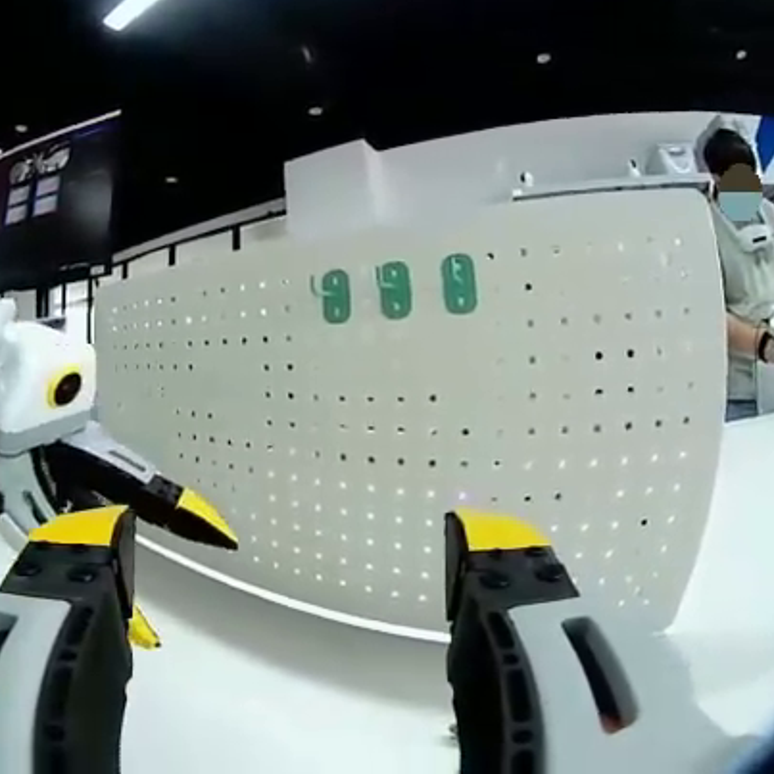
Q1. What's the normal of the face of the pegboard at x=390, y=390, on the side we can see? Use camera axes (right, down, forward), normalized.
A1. x=-0.33, y=0.11, z=-0.94

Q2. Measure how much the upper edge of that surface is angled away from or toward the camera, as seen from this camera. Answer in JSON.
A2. {"direction": "toward", "degrees": 7}

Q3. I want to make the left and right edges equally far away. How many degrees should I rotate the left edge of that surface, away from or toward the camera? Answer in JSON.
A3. {"turn": "toward", "degrees": 19}

